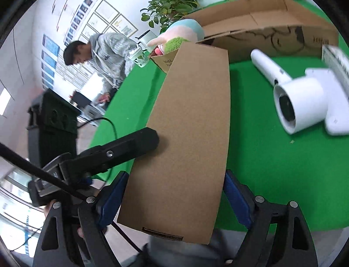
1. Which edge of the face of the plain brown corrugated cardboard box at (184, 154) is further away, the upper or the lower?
upper
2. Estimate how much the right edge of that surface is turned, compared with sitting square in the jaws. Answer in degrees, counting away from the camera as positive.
-1
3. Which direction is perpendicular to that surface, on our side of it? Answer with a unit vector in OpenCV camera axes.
[-0.01, -0.42, -0.91]
